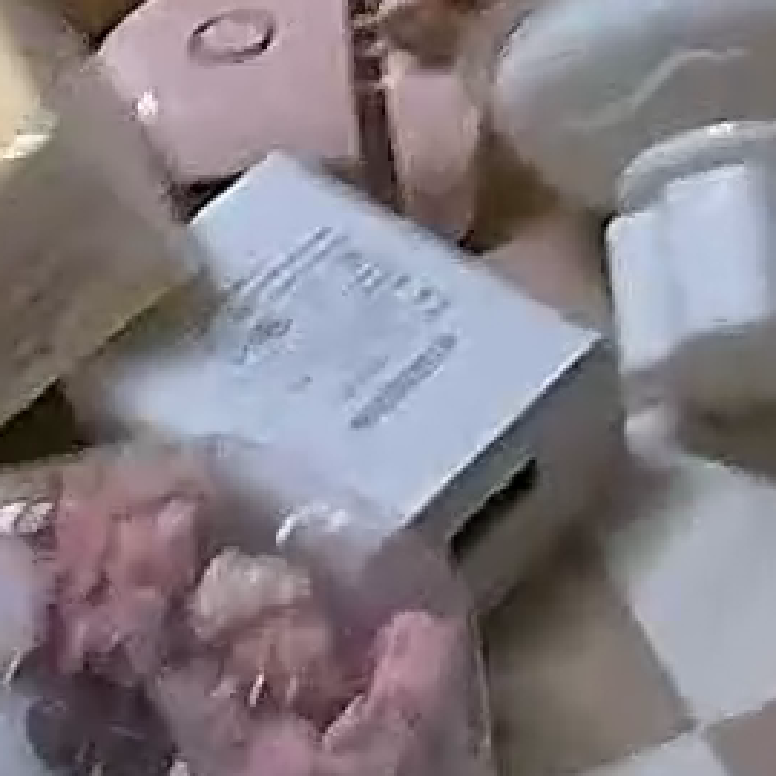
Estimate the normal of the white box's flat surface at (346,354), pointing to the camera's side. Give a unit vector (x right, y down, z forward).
[-0.16, -0.61, -0.78]
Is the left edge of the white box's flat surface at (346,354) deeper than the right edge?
Yep.
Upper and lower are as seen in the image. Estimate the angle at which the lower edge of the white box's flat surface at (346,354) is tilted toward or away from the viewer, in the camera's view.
Toward the viewer by 39 degrees.
